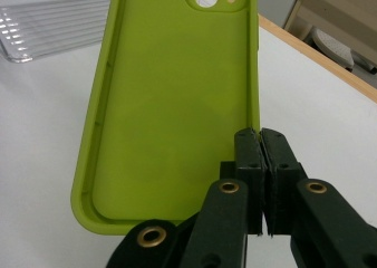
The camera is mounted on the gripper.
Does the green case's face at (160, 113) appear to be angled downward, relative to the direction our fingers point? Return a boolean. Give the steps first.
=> Normal (right, down, forward): x=-0.14, y=-0.24, z=-0.96
Fingers: x=0.18, y=-0.31, z=0.93
Result: false
